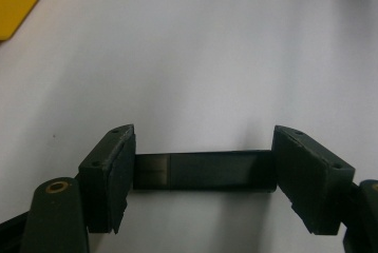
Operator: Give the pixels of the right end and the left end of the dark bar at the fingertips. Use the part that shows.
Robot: (275, 172) and (134, 172)
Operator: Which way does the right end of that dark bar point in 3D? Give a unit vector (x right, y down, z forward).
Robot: (1.00, -0.01, -0.01)
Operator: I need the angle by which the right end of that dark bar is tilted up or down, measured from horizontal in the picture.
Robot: 0 deg
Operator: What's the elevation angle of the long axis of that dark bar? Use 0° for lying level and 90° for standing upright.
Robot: 3 deg
